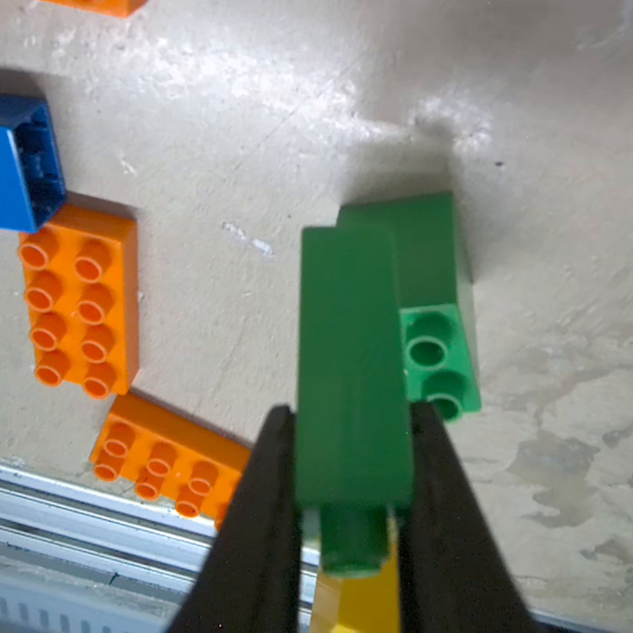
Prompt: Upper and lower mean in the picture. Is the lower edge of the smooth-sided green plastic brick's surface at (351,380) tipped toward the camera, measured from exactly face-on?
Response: Yes

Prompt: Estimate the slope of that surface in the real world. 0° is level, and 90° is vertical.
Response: 65°

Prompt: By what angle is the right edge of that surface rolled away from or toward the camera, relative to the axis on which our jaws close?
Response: Away from the camera by 1°

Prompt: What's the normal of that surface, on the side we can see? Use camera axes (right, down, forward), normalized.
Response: (-0.03, -0.33, -0.94)

